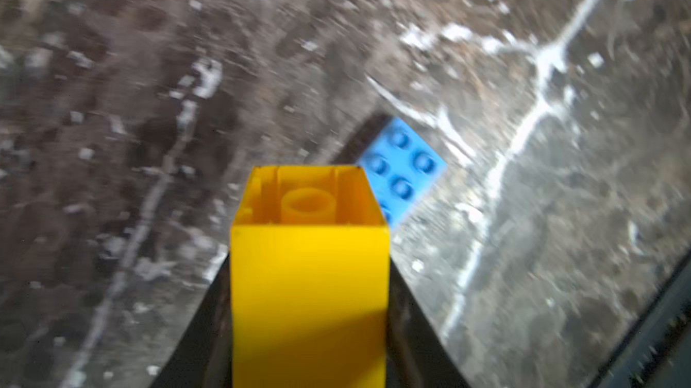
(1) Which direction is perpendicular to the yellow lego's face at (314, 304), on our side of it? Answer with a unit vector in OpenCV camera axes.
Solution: [0.13, 0.41, -0.90]
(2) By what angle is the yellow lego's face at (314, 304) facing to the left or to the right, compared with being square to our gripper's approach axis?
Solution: to the right by 1 degree
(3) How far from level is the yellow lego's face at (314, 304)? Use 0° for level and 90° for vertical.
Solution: 12 degrees
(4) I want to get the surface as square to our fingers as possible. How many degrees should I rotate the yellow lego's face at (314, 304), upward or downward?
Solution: turn it downward by 21 degrees
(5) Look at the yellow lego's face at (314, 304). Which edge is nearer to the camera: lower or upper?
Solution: the upper edge
